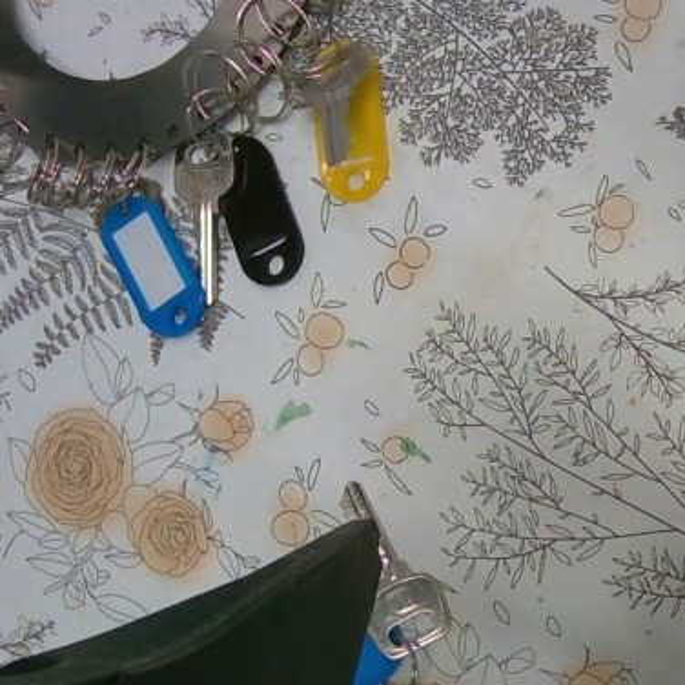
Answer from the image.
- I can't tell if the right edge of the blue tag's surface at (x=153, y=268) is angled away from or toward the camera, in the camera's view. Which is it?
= Toward.
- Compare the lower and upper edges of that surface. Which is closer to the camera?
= The lower edge.
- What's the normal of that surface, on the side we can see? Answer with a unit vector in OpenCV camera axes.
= [-0.45, -0.15, -0.88]
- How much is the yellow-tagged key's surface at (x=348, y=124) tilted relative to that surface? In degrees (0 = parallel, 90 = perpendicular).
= 1 deg.
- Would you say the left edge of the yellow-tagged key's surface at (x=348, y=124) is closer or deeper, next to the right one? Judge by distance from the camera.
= Deeper.
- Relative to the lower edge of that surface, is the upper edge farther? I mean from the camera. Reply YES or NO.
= YES
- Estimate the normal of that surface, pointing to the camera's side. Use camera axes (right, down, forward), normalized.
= [-0.48, -0.14, -0.87]
